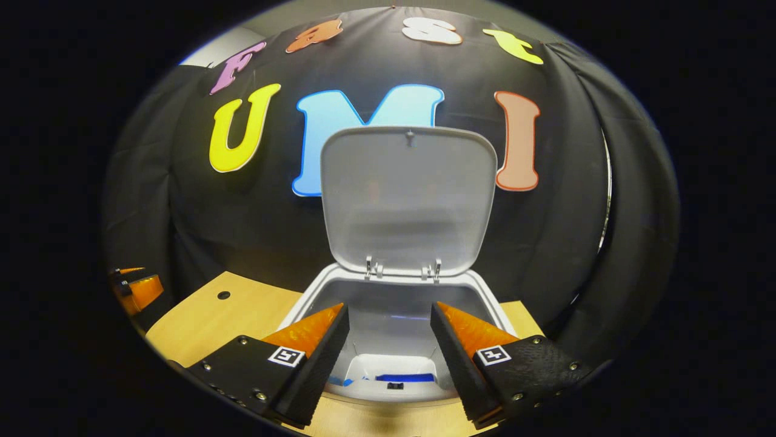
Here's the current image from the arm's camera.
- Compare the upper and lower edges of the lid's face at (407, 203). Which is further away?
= lower
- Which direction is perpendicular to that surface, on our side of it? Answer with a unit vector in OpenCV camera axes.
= x=-0.07, y=0.41, z=-0.91
